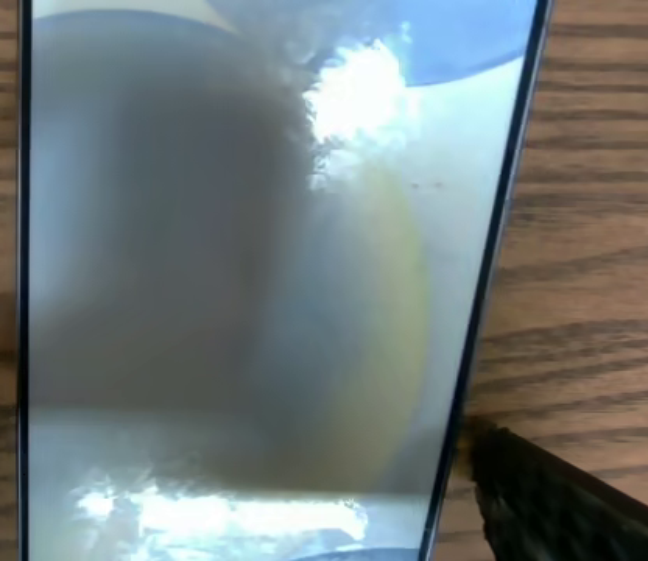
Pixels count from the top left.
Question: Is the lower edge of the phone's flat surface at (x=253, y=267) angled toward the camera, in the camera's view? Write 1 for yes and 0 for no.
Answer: 0

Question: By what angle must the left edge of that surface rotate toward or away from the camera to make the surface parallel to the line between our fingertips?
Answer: 0 deg

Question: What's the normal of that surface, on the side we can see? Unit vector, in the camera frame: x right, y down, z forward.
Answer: (0.21, 0.23, -0.95)

